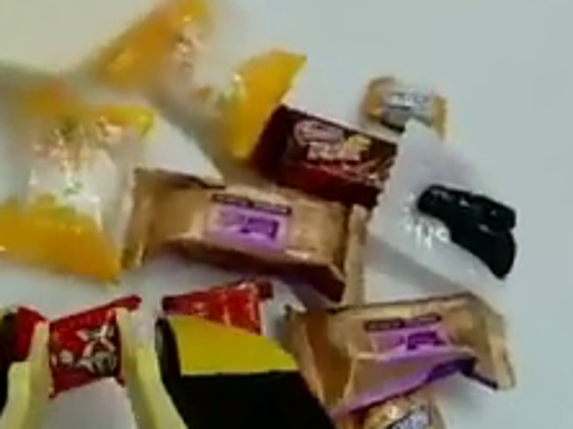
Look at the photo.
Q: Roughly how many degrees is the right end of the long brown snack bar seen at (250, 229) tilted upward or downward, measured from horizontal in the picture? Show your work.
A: Ends: right (370, 252); left (130, 203)
Result: downward by 11 degrees
